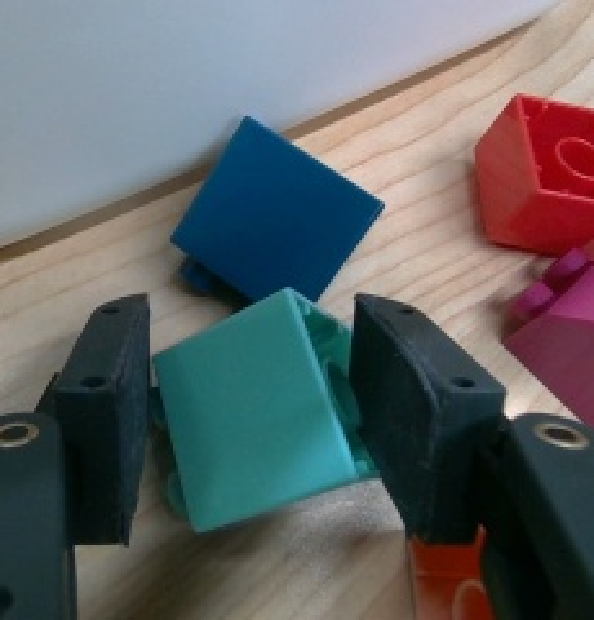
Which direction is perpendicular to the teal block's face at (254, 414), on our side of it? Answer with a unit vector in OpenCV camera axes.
x=-0.35, y=-0.26, z=-0.90
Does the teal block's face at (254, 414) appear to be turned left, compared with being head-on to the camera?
Yep.
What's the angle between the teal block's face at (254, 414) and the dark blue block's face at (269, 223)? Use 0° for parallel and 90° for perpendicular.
26°.
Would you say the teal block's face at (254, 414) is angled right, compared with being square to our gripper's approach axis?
Nope.
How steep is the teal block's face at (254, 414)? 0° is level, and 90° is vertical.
39°.
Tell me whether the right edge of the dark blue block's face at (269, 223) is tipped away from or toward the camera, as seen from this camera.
Toward.
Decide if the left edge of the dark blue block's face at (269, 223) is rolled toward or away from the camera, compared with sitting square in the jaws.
Away.
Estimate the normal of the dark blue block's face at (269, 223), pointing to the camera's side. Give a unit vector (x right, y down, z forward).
x=-0.11, y=0.12, z=-0.99
